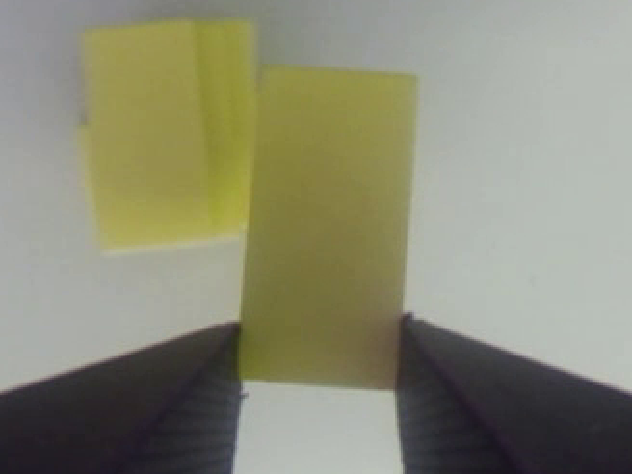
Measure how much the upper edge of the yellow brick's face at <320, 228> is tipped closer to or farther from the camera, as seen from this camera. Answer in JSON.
{"direction": "farther", "degrees": 3}
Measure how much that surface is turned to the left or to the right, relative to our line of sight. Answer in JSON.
{"direction": "none", "degrees": 0}
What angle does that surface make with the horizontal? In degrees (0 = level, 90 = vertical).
8°
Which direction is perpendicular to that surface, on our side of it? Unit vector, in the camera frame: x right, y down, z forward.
(-0.01, -0.04, -1.00)
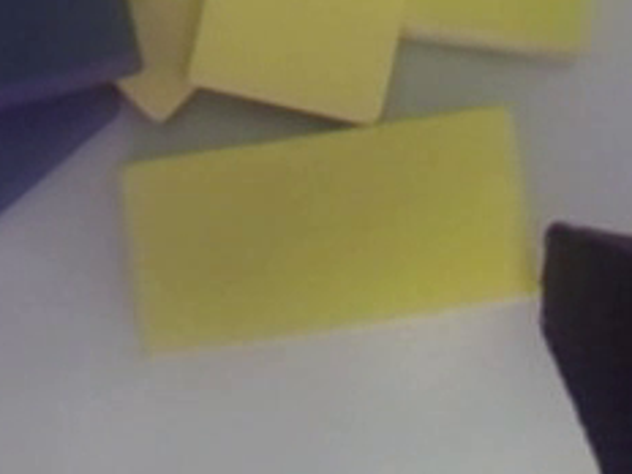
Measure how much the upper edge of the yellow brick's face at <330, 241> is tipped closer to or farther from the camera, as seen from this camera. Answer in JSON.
{"direction": "farther", "degrees": 2}
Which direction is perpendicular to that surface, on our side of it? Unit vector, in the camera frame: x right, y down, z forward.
(0.01, -0.04, -1.00)
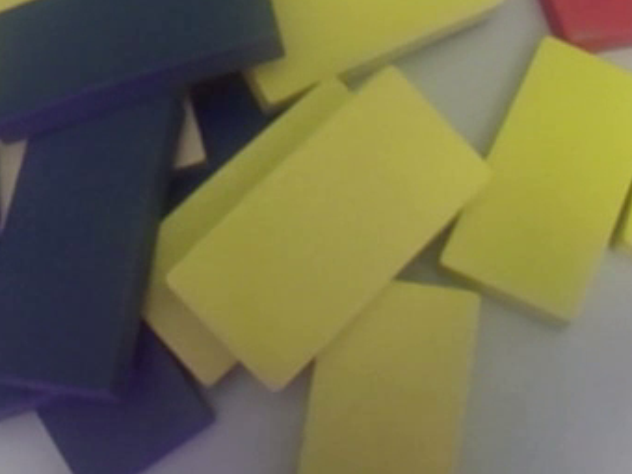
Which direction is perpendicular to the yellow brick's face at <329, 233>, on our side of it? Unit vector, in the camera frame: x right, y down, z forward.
(0.08, -0.13, -0.99)
